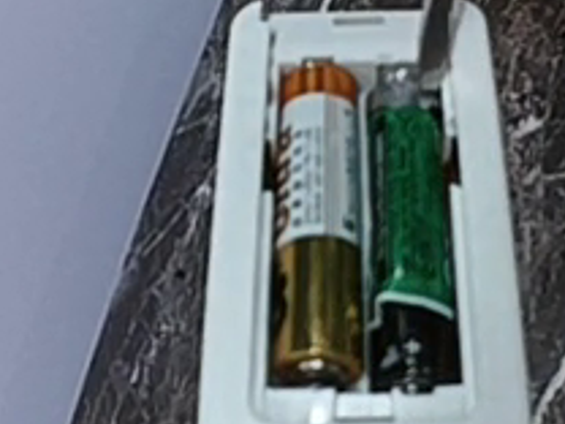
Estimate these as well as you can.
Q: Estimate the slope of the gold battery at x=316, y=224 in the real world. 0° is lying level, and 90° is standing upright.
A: 4 degrees
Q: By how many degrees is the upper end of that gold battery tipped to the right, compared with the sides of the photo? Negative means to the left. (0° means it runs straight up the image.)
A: 0
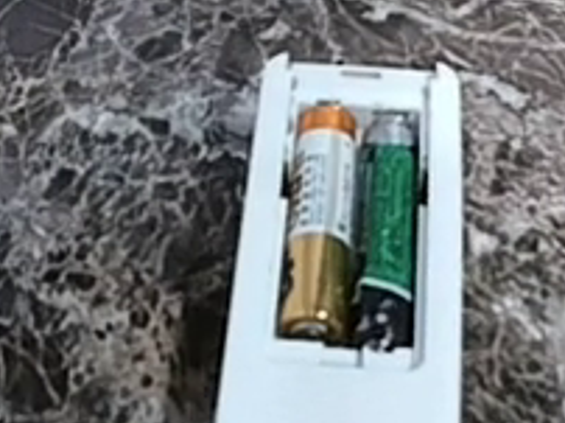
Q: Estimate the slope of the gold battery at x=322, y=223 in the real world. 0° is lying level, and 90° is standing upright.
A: 1 degree
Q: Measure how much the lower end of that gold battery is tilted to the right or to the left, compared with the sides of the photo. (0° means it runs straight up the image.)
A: to the left by 3 degrees
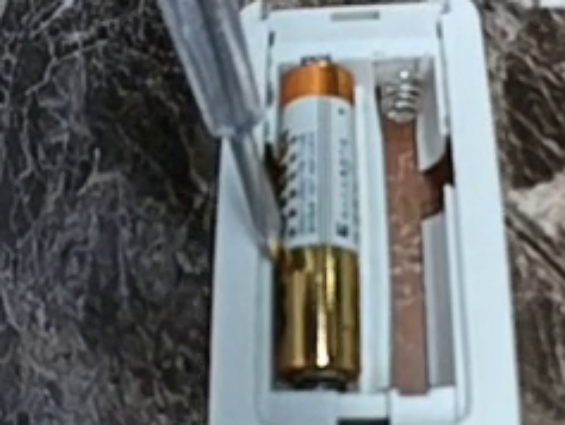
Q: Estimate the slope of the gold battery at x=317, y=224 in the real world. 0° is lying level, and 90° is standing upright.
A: 12 degrees
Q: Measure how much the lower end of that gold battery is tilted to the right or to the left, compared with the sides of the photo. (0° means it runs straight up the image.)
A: to the right by 1 degree
